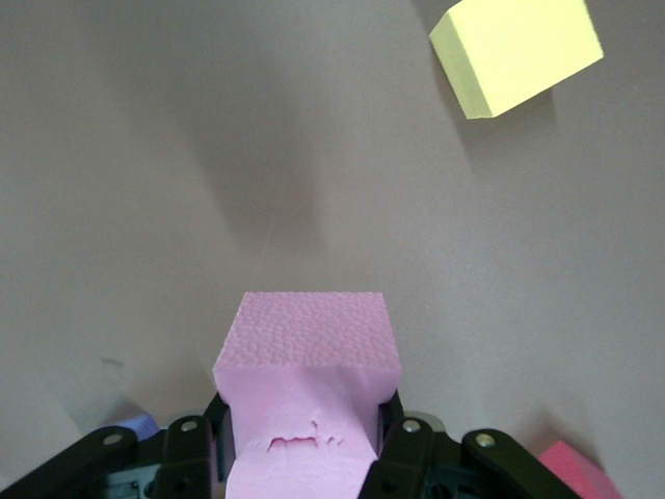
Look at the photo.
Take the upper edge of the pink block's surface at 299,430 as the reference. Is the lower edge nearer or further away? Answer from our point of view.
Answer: Further away.
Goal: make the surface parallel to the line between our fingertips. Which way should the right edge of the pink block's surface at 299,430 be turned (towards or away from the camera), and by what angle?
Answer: Turn it 2° towards the camera.
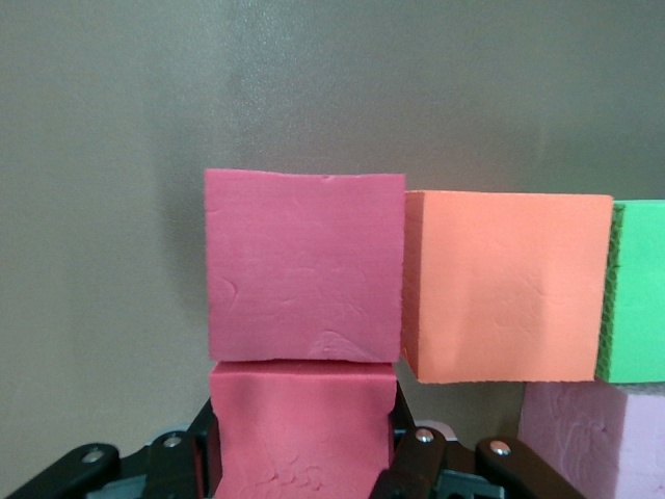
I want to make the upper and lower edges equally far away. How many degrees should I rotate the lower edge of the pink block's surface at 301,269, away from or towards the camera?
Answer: Turn it 7° towards the camera.
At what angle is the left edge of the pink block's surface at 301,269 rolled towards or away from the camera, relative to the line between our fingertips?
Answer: 1° towards the camera.
